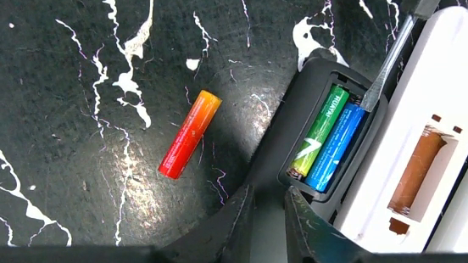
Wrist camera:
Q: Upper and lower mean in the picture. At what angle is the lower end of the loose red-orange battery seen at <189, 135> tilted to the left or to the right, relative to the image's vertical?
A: 28 deg left
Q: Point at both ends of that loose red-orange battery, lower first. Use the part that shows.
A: <166, 177> and <211, 93>
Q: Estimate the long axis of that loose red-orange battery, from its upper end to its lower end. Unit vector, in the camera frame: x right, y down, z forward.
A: (-0.48, 0.88, 0.07)
